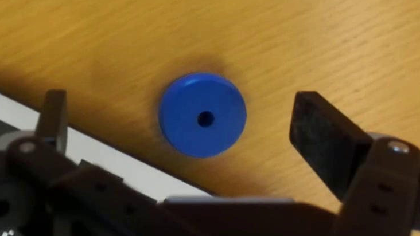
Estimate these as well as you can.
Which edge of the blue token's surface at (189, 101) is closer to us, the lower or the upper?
The upper edge.

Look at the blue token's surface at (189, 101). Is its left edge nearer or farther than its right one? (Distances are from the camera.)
Nearer.

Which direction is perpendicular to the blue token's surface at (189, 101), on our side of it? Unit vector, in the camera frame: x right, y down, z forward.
x=0.23, y=0.37, z=-0.90

